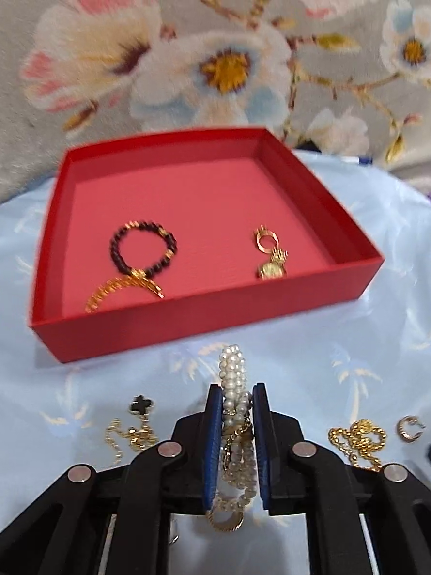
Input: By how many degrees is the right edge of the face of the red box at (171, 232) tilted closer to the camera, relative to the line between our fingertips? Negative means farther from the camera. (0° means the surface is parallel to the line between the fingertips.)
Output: -6
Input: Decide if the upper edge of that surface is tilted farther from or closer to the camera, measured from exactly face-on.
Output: farther from the camera
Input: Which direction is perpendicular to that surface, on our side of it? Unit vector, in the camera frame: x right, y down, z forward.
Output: [0.05, -0.62, -0.78]
